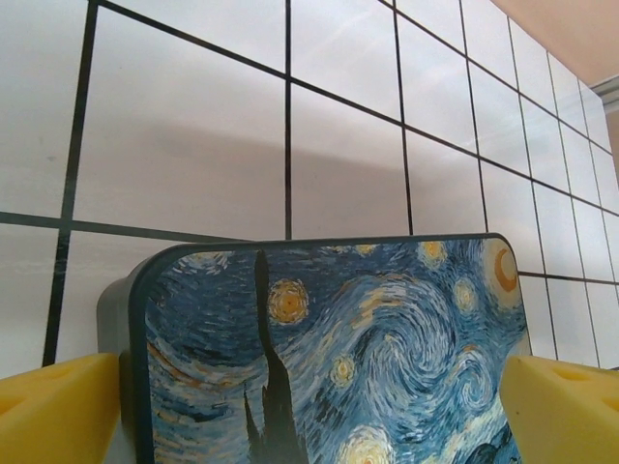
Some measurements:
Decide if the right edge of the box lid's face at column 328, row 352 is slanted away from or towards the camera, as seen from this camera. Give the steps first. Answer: Normal (right, down, forward): [0.59, -0.17, -0.79]
Result: Away
